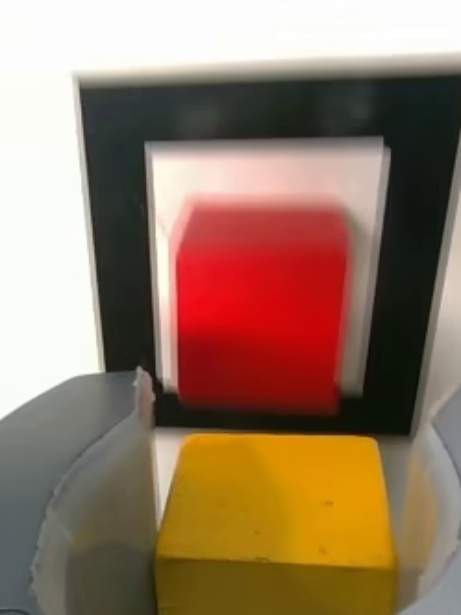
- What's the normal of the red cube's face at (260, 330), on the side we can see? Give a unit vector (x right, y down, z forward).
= (-0.04, 0.34, -0.94)
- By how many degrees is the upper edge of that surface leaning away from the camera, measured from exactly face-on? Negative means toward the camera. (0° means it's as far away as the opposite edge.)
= -21
